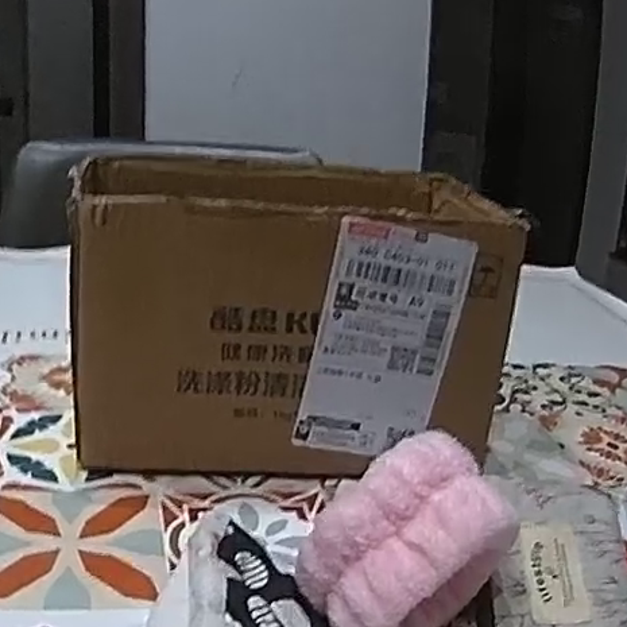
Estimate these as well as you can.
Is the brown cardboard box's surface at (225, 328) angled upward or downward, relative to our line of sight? Downward.
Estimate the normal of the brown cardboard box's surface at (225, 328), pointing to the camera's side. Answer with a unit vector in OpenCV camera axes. (0.18, 0.34, -0.92)
